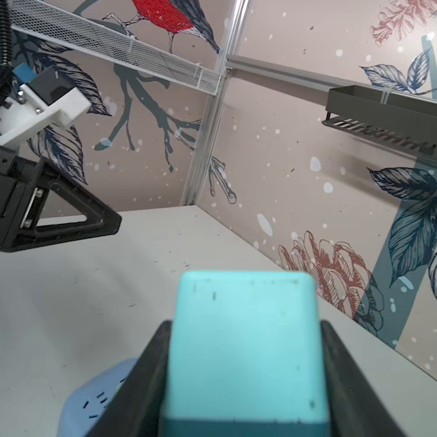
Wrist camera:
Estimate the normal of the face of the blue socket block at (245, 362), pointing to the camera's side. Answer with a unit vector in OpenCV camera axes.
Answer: x=-0.12, y=-0.38, z=-0.92
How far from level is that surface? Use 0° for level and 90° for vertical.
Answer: 50 degrees
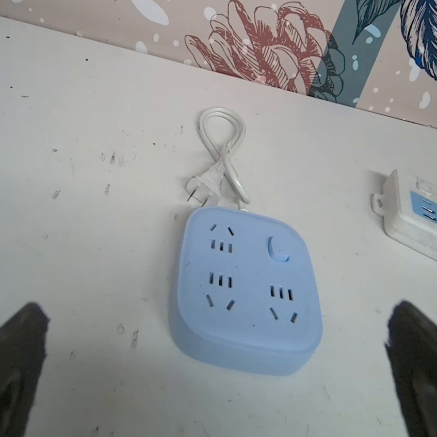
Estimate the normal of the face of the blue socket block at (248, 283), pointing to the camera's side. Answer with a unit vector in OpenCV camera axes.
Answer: x=0.26, y=-0.62, z=-0.74
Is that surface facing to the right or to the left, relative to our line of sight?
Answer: Right
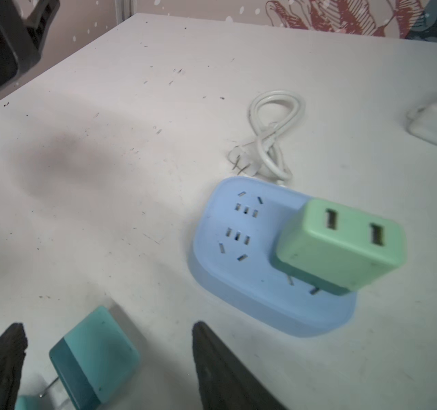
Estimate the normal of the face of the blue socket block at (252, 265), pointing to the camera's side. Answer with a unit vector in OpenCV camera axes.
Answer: x=0.23, y=-0.59, z=-0.77
